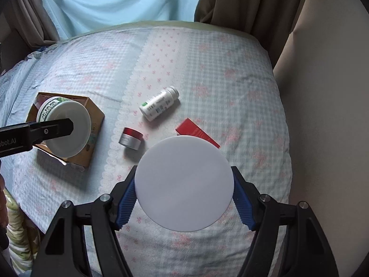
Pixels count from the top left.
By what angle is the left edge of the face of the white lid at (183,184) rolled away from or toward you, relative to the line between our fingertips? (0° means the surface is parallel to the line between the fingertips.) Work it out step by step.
Normal (right, down, forward): (-0.09, -0.20, -0.98)
Line between the fingertips: (1.00, 0.00, 0.01)
Result: 5° away.
